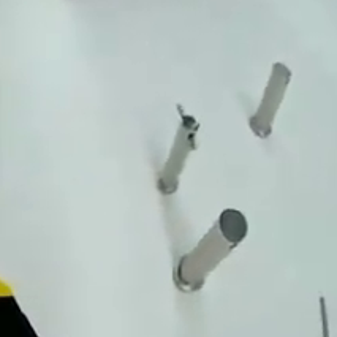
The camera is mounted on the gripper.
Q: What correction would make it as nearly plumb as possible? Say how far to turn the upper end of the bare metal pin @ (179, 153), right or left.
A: Turn it left by 2 degrees
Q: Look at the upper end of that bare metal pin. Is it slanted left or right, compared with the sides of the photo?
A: Right
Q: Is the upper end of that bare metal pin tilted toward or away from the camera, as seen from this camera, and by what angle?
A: Toward by 46 degrees
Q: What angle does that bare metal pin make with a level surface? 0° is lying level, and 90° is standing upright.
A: 88 degrees
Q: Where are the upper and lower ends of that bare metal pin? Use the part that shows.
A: (194, 112) and (162, 192)
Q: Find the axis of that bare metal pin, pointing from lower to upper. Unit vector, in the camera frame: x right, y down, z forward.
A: [0.28, -0.61, -0.74]
